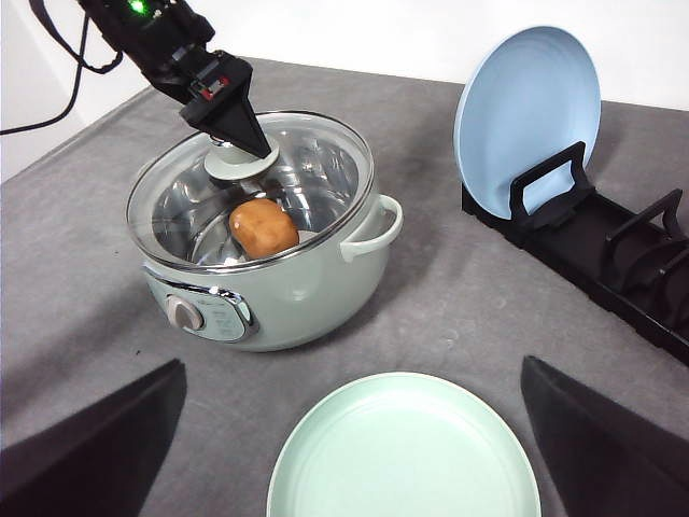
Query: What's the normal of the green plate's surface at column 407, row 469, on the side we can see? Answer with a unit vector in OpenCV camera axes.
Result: x=-0.15, y=-0.67, z=-0.72
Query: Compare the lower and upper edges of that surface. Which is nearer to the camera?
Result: lower
